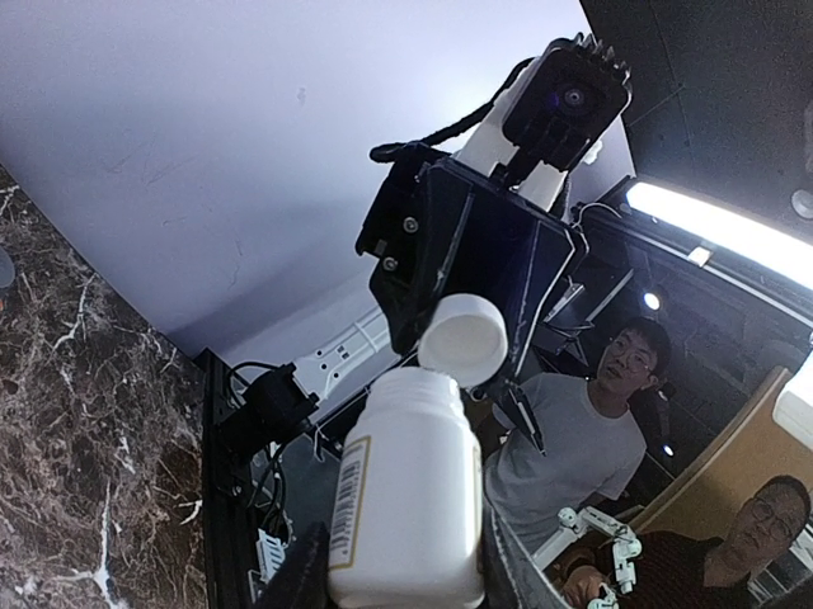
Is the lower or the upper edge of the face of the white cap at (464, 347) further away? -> lower
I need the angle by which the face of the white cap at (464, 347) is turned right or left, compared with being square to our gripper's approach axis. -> 2° left
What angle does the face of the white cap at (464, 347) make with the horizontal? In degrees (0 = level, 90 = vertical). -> 72°
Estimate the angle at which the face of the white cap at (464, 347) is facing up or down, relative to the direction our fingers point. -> 2° down
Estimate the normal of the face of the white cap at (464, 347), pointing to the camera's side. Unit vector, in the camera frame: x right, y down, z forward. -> x=-0.02, y=0.43, z=-0.90
